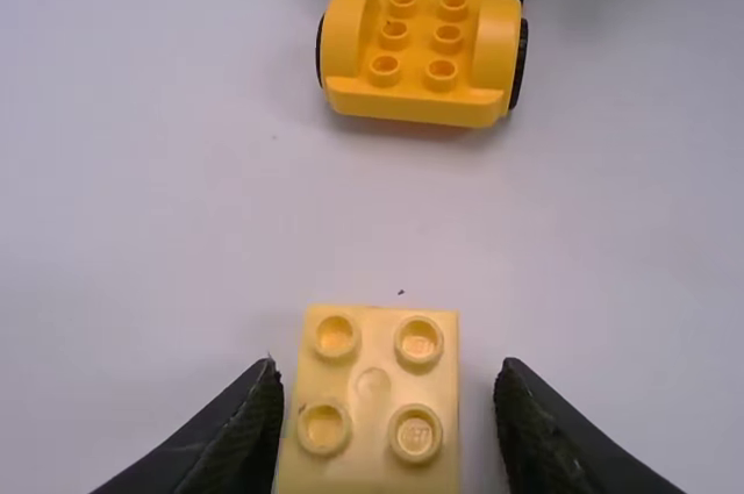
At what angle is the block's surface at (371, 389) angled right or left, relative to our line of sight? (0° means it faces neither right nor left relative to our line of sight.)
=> Left by 5°.
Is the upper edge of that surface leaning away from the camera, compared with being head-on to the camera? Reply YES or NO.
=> YES
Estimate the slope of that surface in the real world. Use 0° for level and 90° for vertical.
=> 2°.
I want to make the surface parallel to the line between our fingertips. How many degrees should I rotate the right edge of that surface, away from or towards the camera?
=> Turn it away from the camera by 3°.
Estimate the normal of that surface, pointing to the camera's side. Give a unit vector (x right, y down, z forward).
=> x=-0.08, y=-0.44, z=-0.89
